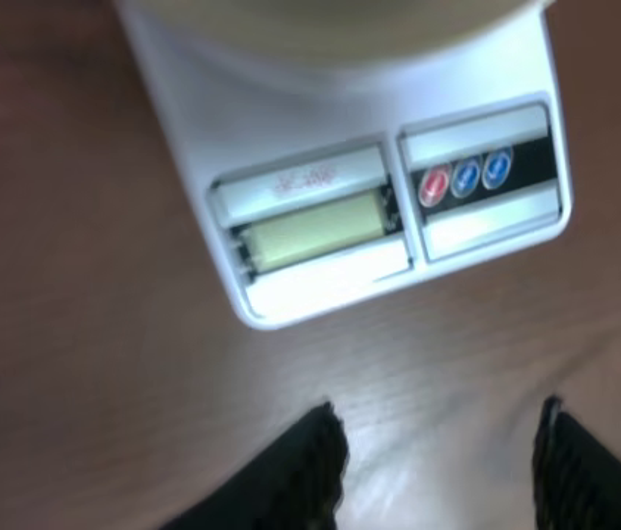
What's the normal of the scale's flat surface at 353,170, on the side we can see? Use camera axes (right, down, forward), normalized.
(0.04, 0.24, -0.97)
